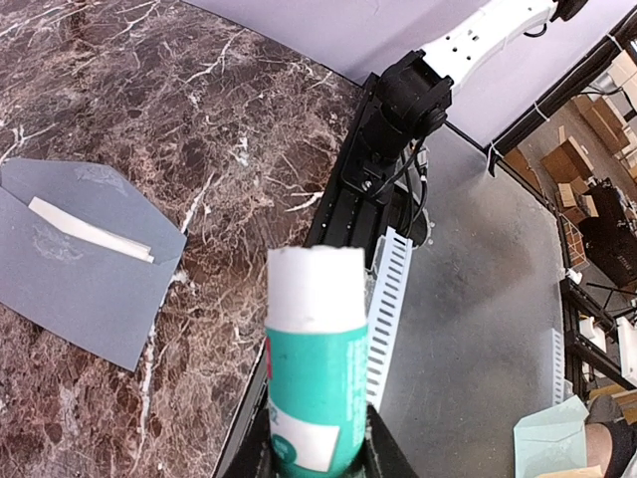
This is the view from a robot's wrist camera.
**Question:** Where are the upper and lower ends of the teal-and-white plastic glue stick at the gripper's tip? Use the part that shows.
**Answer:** [316, 246] and [319, 477]

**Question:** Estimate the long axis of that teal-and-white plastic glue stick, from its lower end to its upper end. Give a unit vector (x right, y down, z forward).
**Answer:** x=-0.02, y=-1.00, z=0.04

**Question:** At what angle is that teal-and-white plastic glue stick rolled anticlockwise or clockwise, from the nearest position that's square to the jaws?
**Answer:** 0 degrees

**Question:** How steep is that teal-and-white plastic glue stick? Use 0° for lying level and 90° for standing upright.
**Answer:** 24 degrees

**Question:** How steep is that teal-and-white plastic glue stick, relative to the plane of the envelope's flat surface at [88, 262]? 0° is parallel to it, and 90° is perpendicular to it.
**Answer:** 24 degrees

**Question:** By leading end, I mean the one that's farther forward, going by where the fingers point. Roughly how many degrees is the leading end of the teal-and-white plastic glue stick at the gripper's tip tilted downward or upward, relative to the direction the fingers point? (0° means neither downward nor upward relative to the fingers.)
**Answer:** up by 64 degrees

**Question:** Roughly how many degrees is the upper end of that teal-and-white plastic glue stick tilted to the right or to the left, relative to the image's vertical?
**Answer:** left by 1 degree

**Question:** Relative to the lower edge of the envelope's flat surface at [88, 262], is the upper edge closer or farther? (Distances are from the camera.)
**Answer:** farther

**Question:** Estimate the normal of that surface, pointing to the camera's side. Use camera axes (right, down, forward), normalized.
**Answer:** x=0.43, y=-0.44, z=-0.79

